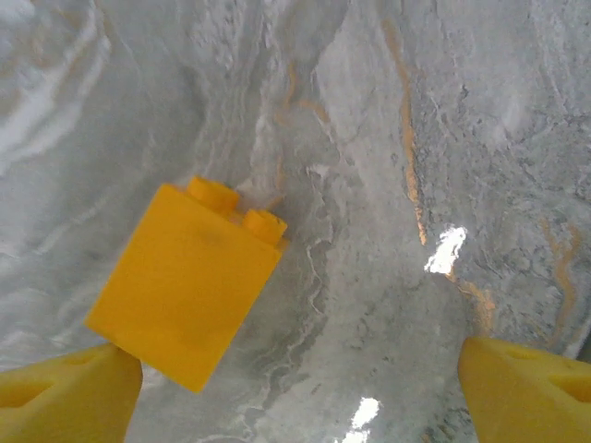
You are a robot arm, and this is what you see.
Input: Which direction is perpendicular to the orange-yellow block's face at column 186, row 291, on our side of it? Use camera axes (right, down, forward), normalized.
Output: [-0.03, 0.03, -1.00]
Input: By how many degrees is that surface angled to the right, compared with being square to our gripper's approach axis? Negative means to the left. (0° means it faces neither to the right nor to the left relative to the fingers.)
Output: -1
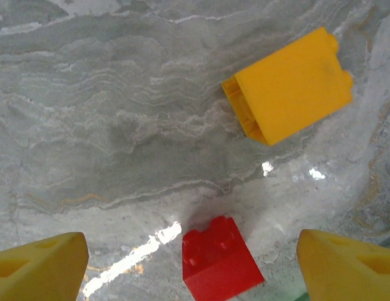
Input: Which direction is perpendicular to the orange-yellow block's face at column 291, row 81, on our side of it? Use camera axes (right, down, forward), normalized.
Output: [0.08, 0.16, -0.98]
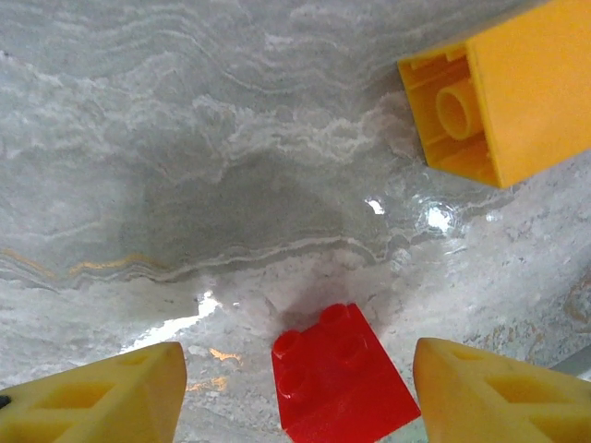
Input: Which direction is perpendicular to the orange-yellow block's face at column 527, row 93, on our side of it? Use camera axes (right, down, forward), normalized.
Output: [0.13, 0.29, -0.95]
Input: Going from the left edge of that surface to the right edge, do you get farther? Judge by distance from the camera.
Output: Yep.
